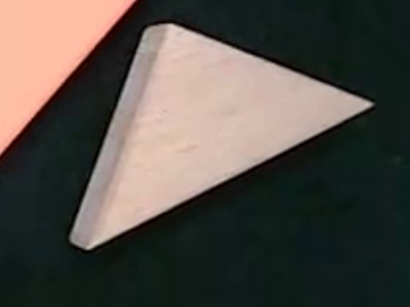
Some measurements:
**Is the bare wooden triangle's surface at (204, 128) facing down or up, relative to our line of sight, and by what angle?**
down by 4 degrees

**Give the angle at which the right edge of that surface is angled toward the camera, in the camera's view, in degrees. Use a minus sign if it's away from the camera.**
-26

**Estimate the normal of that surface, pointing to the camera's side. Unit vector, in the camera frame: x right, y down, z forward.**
(0.44, 0.09, -0.89)

